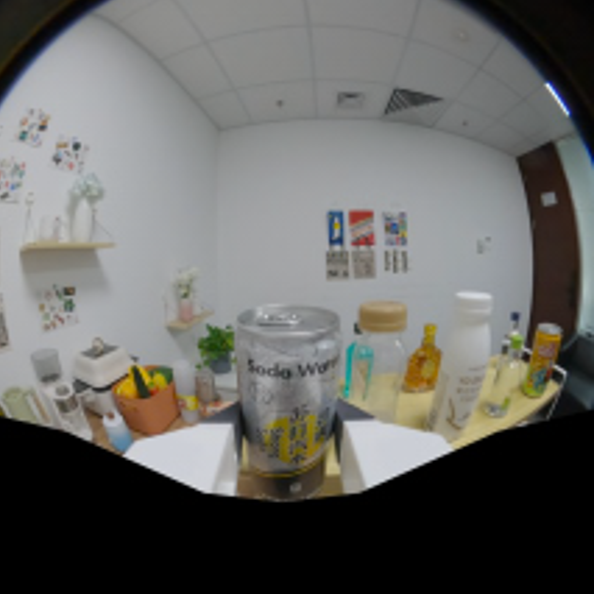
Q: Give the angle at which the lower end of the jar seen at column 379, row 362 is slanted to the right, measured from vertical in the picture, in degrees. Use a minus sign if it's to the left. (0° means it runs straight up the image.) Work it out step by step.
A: Ends: lower column 371, row 421; upper column 383, row 302
Result: -5
